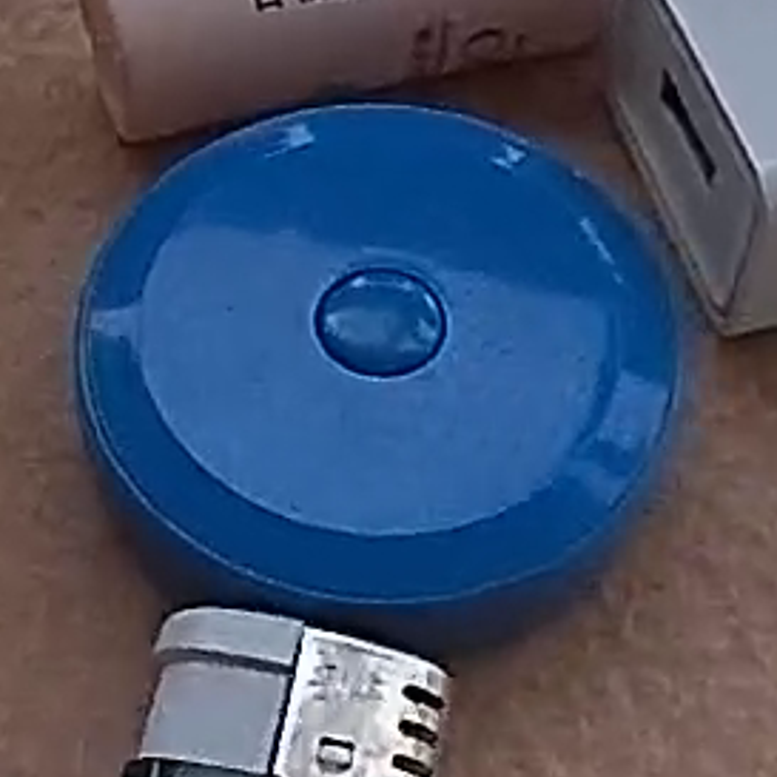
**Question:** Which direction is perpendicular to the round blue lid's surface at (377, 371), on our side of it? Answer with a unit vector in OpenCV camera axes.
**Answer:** [0.04, -0.51, -0.86]

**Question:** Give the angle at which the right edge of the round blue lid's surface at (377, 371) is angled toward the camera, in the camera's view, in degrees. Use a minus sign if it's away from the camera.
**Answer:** -3

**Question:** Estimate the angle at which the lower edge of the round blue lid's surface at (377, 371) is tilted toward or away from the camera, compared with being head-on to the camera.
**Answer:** 31° toward the camera

